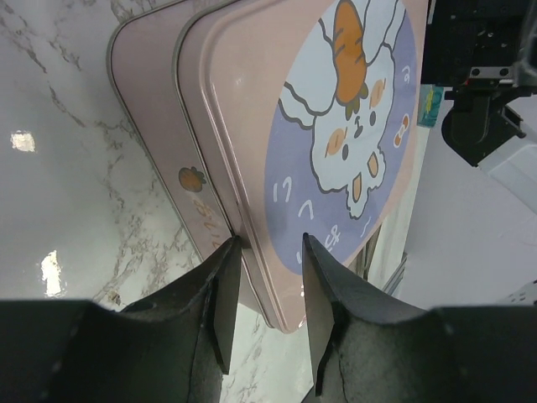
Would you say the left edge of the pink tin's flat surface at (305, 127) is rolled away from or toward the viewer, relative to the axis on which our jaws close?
toward
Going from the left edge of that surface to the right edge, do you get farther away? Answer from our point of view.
yes
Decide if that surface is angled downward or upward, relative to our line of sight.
down
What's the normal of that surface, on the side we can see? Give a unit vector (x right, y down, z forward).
[0.76, 0.28, -0.58]
